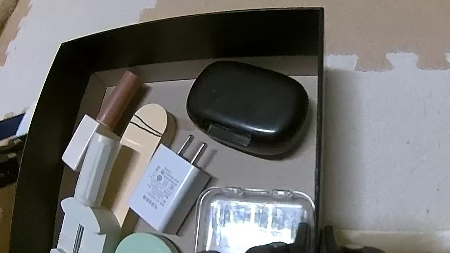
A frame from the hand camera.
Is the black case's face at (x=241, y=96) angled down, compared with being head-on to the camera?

no

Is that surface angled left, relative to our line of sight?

yes

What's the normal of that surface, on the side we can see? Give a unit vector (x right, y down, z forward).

x=-0.31, y=-0.35, z=-0.88

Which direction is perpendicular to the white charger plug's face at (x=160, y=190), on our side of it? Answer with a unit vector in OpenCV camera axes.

x=-0.30, y=-0.37, z=-0.88

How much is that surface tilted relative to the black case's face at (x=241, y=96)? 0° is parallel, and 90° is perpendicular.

1 degree

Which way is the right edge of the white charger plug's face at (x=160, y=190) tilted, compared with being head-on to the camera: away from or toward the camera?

toward

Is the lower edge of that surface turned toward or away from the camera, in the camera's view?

toward

